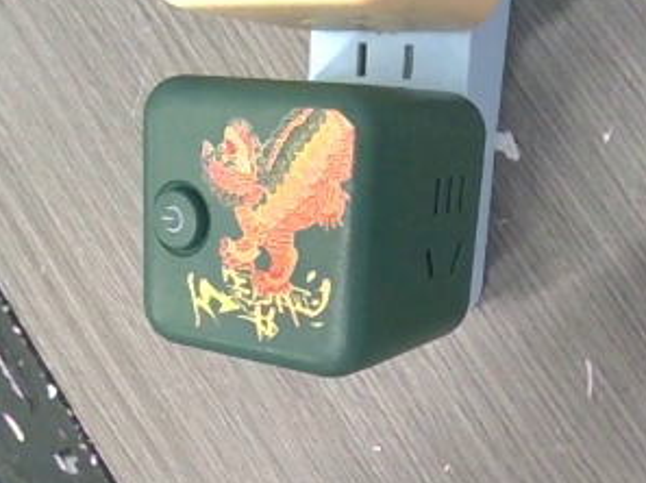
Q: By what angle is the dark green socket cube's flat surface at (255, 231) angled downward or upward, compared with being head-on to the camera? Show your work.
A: Normal (right, down, forward): [-0.53, 0.09, -0.85]
Result: 6 degrees down
